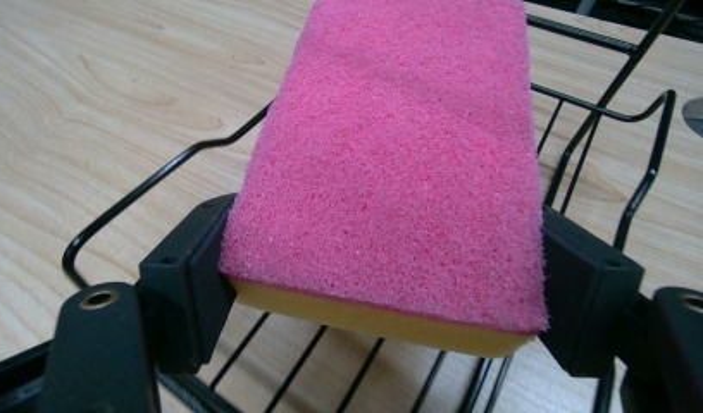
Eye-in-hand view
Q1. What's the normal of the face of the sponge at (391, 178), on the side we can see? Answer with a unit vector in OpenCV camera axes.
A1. x=0.00, y=-0.44, z=-0.90

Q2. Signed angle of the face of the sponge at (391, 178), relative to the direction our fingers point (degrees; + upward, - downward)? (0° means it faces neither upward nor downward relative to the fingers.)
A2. 44

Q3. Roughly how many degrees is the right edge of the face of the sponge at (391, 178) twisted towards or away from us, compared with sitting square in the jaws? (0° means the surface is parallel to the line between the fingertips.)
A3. towards by 2°

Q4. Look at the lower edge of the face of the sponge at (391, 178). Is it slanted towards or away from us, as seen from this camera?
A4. towards

